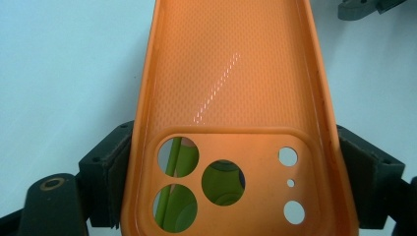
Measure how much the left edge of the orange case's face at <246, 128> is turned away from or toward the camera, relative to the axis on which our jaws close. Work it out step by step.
Normal (right, down, forward): (-0.02, -0.38, -0.92)
Line between the fingertips: (1.00, 0.00, 0.00)
Result: 1° away.
